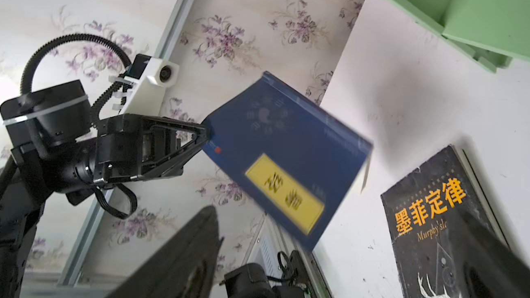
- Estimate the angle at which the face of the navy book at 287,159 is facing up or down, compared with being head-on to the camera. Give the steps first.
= Normal (right, down, forward): x=0.01, y=-0.47, z=-0.88
Result: 26° up
